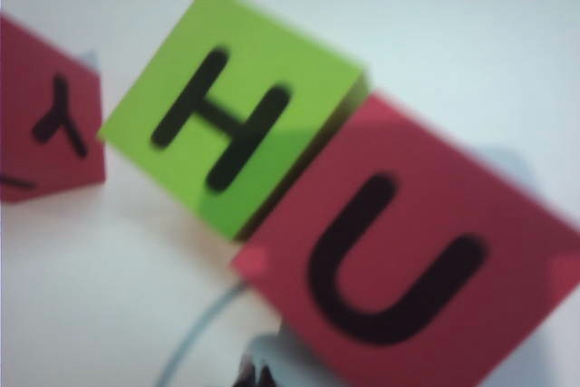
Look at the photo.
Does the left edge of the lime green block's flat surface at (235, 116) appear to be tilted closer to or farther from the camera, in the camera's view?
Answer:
farther
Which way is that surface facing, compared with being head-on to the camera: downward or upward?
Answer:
up
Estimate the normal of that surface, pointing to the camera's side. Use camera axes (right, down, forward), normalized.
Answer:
[-0.31, -0.23, -0.92]
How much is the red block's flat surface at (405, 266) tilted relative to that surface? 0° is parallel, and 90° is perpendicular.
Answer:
2°
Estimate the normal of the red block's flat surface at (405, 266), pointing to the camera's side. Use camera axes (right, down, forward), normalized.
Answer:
[-0.29, -0.20, -0.94]
